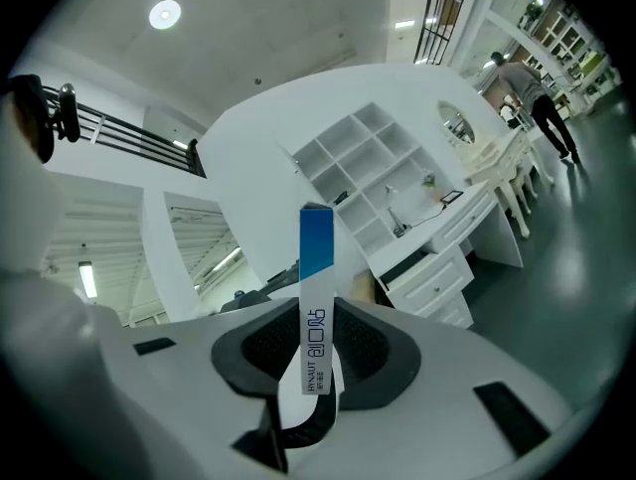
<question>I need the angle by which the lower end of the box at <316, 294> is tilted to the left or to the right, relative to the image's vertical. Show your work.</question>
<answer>Ends: lower <316, 394>; upper <316, 207>
Result: 0 deg.</answer>
